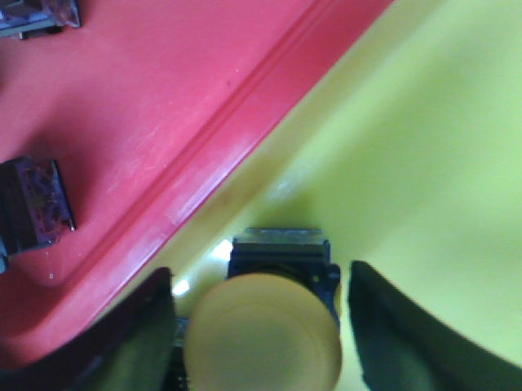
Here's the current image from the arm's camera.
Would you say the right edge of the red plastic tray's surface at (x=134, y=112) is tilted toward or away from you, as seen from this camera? toward
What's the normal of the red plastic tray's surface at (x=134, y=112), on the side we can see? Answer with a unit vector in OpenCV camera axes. (-0.13, 0.13, -0.98)
